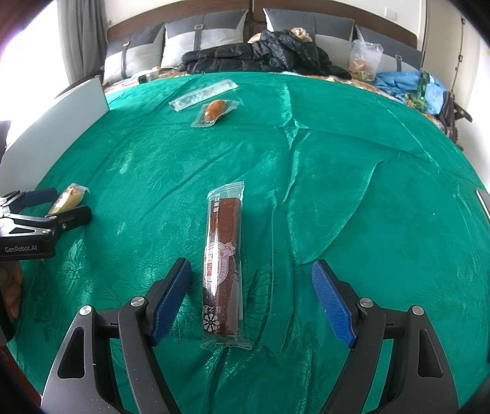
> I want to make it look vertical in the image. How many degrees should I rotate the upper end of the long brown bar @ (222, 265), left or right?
turn it left by 1 degree
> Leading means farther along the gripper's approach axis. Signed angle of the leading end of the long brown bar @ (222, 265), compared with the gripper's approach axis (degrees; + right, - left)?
-4
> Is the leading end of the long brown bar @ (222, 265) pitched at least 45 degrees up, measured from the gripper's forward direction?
nope
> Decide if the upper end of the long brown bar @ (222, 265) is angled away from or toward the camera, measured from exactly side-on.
away
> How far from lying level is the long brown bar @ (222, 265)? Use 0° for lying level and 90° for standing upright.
0 degrees
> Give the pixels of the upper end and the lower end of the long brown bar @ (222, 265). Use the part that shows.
(225, 180) and (223, 349)
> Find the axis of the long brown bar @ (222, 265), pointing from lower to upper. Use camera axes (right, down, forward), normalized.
x=-0.04, y=-0.77, z=0.63
